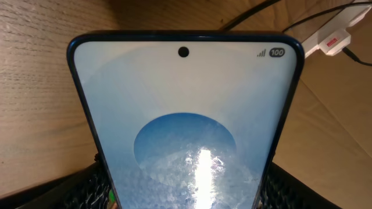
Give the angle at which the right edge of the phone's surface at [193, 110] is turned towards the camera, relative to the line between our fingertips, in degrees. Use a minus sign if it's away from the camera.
1

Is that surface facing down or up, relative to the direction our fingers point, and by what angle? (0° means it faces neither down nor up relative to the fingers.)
down by 2 degrees

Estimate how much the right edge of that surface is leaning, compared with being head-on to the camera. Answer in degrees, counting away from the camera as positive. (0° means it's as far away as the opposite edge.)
0

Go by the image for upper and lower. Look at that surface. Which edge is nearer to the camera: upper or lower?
upper

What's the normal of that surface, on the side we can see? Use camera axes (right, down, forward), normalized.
(-0.03, 0.46, -0.89)

